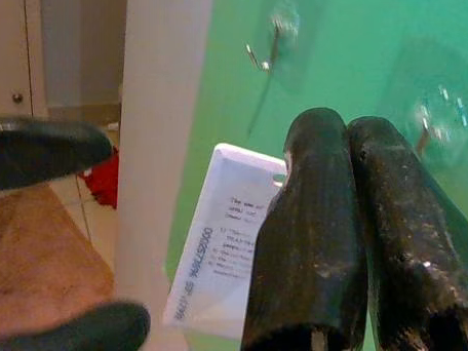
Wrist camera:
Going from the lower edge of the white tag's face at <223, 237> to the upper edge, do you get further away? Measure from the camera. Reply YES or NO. NO
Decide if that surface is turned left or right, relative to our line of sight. left
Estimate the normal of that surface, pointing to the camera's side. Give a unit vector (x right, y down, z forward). (-0.13, 0.52, -0.84)
